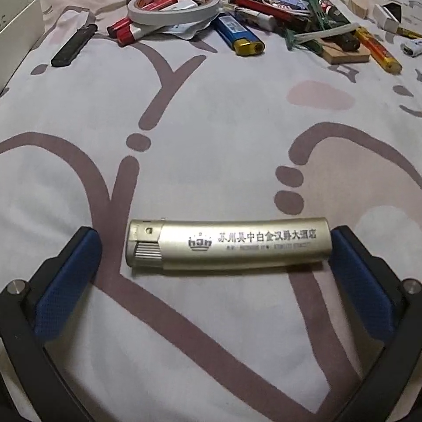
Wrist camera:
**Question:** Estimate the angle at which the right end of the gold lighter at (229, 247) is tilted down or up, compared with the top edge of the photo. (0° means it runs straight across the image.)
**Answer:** Up by 2°.

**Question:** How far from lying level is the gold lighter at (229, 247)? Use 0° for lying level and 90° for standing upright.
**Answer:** 0°.

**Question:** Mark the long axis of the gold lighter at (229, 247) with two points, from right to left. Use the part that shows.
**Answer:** (331, 238) and (125, 245)

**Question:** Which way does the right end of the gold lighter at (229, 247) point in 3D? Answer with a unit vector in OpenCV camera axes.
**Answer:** [1.00, -0.02, 0.00]

